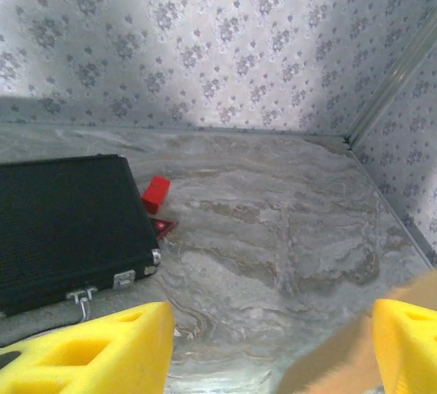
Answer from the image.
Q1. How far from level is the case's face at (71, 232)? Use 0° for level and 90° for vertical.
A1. 1 degree

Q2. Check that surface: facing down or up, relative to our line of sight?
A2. up

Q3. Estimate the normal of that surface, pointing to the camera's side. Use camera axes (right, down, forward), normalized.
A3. (0.26, -0.61, -0.75)

